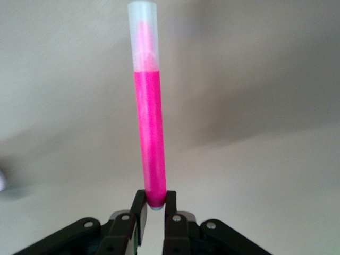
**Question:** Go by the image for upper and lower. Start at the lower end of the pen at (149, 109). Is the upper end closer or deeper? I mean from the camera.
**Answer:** closer

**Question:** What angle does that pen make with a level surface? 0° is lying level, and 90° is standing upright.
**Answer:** 12°

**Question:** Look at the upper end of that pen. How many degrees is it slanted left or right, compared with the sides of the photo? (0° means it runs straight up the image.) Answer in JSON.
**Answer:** {"direction": "left", "degrees": 5}

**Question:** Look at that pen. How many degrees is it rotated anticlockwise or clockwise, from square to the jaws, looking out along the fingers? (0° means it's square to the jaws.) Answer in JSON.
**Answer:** {"direction": "anticlockwise", "degrees": 2}

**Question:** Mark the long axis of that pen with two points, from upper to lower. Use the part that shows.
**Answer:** (140, 0) and (157, 209)

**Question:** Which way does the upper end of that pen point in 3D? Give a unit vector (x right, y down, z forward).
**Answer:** x=-0.04, y=-0.94, z=-0.33

